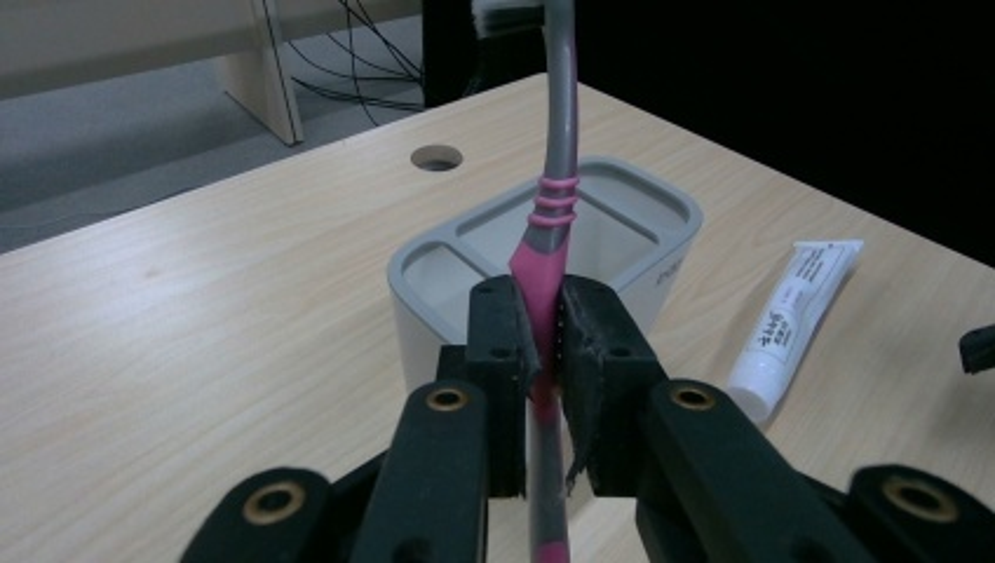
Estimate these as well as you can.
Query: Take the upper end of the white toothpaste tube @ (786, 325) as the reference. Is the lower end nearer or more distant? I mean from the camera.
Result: nearer
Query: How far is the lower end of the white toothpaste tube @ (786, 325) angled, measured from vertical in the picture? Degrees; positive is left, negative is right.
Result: 27
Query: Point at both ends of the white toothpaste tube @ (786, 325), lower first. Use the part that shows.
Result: (741, 415) and (834, 231)
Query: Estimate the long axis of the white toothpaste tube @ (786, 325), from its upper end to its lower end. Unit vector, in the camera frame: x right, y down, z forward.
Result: x=-0.63, y=0.50, z=-0.60
